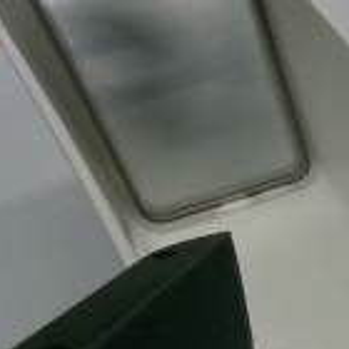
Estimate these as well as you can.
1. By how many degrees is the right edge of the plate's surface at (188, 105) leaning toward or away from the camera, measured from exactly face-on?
5 degrees away from the camera
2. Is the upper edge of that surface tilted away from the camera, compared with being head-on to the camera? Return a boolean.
false
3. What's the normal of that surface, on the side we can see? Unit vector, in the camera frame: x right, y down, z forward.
x=0.06, y=0.28, z=-0.96
